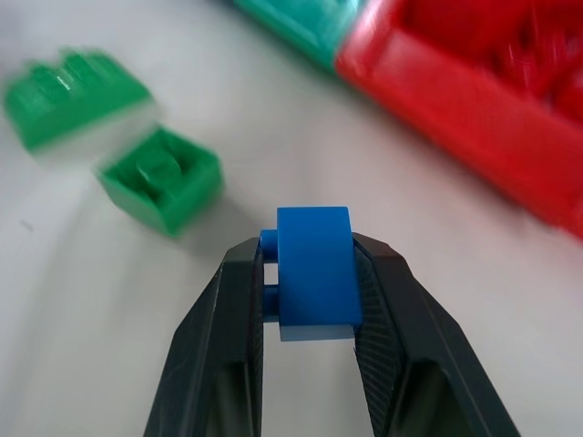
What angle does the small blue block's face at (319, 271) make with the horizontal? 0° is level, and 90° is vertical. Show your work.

Normal (right, down, forward): (-0.04, -0.55, -0.84)
Up: (0.00, -0.56, -0.83)
Result: 2 degrees.

